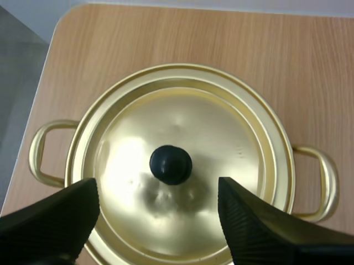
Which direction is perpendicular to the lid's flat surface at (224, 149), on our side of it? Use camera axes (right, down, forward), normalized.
x=-0.12, y=-0.19, z=-0.97
